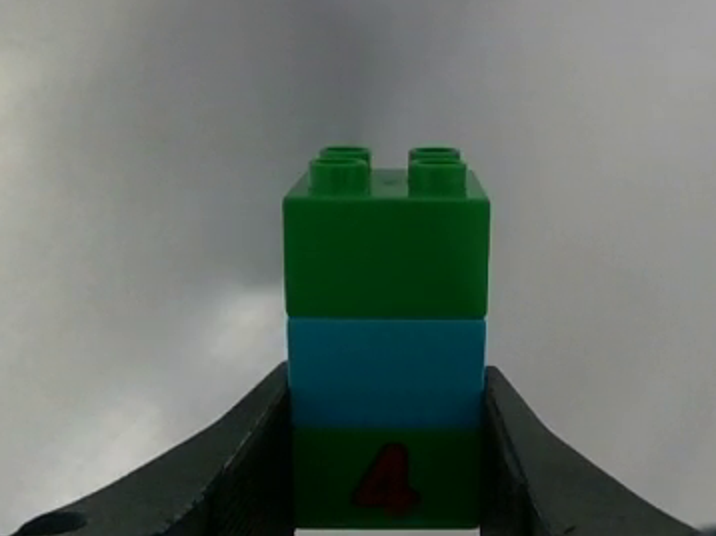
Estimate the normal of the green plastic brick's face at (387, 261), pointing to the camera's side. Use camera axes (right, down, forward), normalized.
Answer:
[-0.05, 0.29, -0.96]
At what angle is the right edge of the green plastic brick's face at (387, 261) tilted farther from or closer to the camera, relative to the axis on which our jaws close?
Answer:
farther from the camera by 2°
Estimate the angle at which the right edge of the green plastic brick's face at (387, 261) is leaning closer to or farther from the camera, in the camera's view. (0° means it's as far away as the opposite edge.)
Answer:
closer to the camera by 1°
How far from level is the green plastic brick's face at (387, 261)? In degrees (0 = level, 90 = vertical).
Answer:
18°
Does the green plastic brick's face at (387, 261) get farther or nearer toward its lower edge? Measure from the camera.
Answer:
farther
